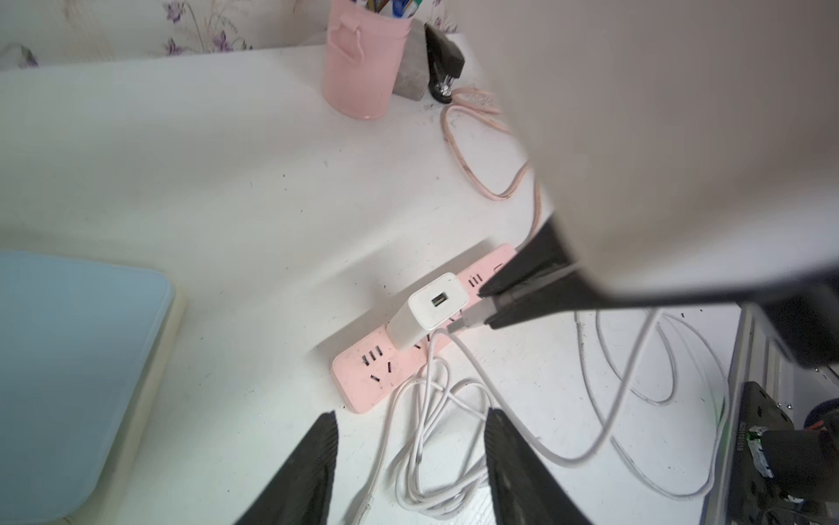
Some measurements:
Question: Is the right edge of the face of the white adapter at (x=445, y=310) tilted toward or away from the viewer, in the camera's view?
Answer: away

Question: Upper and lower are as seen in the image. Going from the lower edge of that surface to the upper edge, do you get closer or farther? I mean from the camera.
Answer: farther

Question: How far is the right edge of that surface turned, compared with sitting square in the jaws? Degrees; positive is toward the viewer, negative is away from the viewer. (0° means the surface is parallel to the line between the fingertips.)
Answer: -20

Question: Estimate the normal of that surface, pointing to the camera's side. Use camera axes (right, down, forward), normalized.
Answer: (0.35, -0.46, -0.82)

